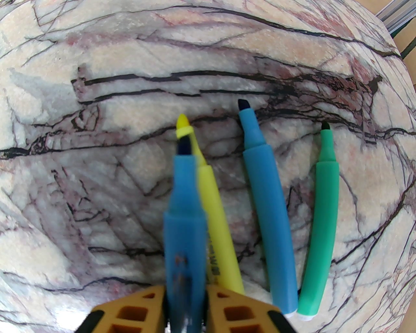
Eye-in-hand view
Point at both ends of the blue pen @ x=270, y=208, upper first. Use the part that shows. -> x=240, y=99 and x=285, y=316
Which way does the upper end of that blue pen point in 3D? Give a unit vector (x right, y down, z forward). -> (-0.24, -0.96, 0.11)
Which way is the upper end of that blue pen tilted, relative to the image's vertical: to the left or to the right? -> Left.
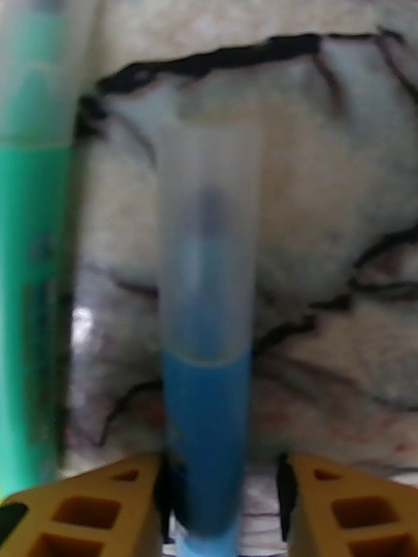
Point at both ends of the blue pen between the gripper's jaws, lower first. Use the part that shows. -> x=205, y=556 and x=211, y=125
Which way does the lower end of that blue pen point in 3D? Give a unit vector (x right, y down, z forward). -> (-0.02, 0.94, 0.33)
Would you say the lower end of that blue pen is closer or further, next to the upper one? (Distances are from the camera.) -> Further.
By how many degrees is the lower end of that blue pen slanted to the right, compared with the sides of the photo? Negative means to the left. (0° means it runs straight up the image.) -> -1
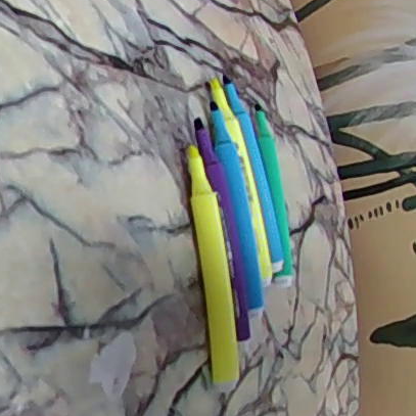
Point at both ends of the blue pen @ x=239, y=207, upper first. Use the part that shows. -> x=213, y=101 and x=256, y=316
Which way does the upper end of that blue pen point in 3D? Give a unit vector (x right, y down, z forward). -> (-0.20, -0.97, 0.11)
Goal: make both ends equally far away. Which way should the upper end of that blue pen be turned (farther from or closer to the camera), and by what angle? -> Turn it 6° closer to the camera.
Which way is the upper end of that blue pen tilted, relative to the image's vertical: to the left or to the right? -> Left.
